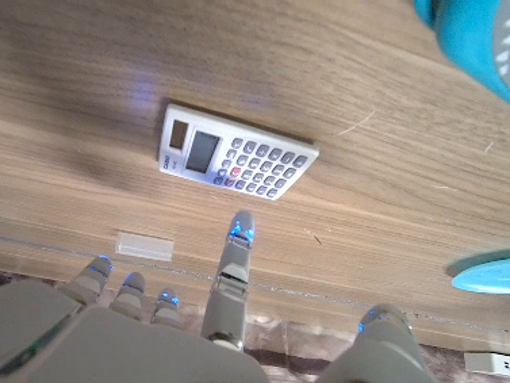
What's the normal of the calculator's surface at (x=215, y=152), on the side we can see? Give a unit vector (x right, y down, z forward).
x=-0.05, y=0.84, z=-0.54

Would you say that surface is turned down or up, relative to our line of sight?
Down

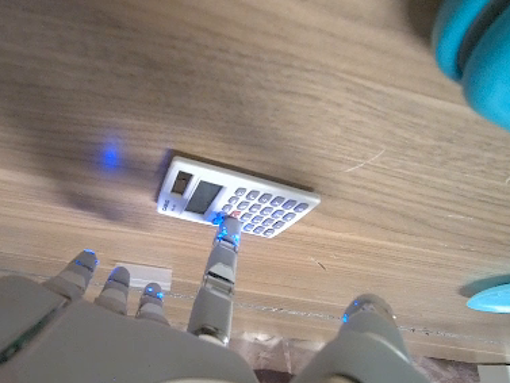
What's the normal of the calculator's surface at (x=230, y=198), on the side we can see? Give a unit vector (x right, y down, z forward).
x=0.04, y=0.78, z=-0.62

